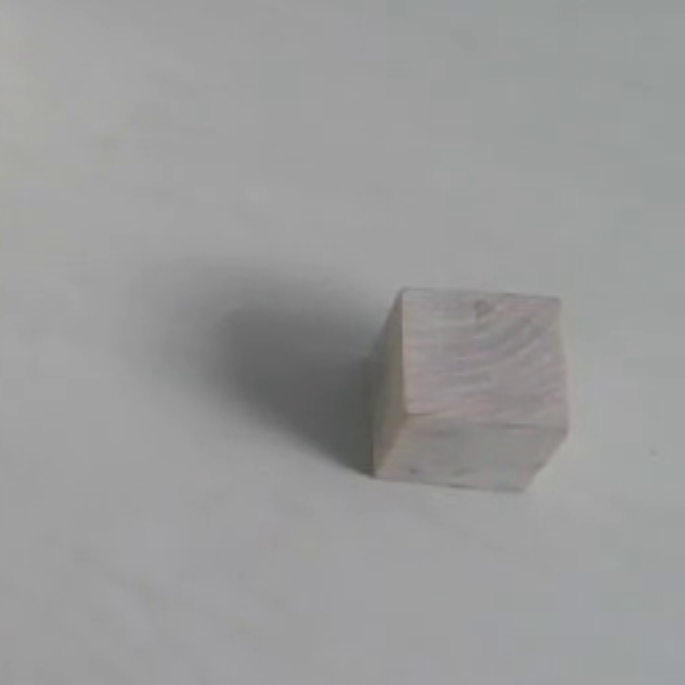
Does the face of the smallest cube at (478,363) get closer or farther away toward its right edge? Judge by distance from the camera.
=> farther away
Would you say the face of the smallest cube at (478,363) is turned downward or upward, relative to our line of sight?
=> up
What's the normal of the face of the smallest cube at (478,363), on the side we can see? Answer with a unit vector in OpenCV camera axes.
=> (0.17, -0.48, -0.86)
